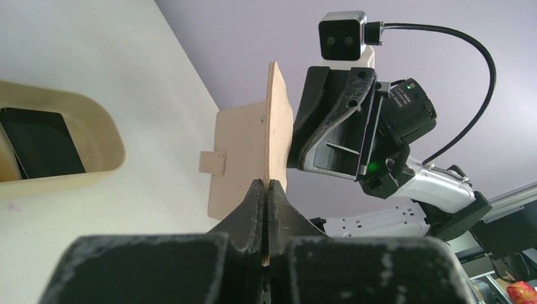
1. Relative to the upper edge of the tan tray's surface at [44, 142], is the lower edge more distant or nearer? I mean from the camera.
Nearer
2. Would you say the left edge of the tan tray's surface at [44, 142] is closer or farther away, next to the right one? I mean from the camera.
Closer
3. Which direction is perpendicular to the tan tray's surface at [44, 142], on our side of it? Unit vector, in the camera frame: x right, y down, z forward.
x=0.86, y=-0.41, z=-0.29
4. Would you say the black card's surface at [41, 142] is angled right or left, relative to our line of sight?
Right
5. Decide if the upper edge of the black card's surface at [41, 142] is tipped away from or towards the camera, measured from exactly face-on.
Away
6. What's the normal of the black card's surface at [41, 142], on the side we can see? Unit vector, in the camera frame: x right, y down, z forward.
x=0.86, y=-0.42, z=-0.29
